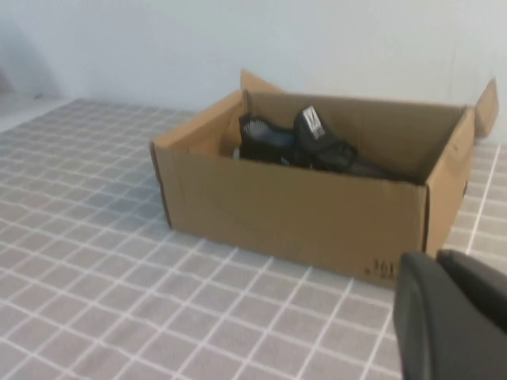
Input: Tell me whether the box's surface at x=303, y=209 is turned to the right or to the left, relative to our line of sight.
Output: To the left.
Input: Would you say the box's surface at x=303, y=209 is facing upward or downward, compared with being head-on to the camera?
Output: Downward.
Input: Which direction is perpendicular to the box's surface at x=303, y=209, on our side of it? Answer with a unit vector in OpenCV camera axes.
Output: [-0.49, 0.49, -0.72]
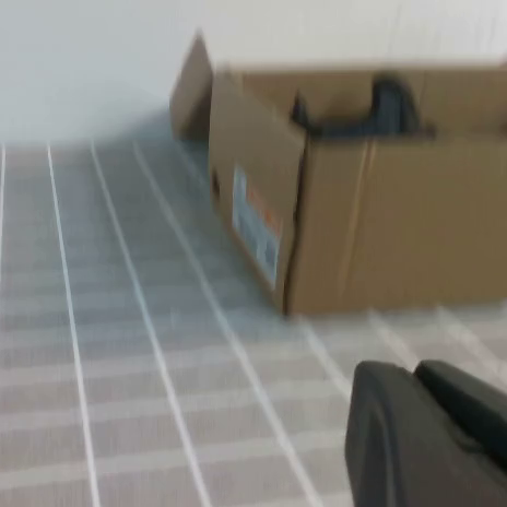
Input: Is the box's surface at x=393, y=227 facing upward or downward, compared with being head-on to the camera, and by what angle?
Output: 32 degrees downward.
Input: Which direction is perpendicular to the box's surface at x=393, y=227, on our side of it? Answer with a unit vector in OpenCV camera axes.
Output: [0.27, 0.50, -0.82]
